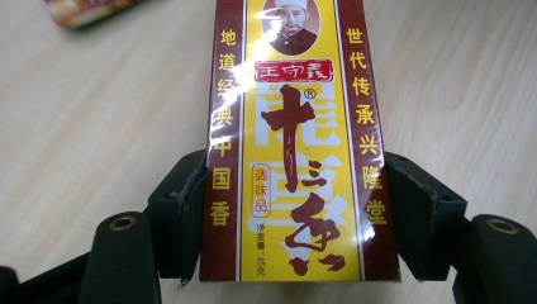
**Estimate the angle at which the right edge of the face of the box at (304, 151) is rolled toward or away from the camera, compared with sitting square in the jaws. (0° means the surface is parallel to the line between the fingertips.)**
toward the camera by 2 degrees

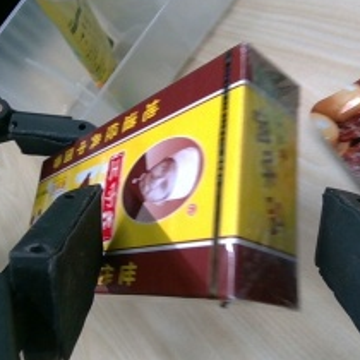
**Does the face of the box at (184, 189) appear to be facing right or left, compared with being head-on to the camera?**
left

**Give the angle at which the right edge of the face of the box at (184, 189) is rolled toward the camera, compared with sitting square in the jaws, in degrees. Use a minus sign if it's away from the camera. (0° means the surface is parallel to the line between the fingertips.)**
46

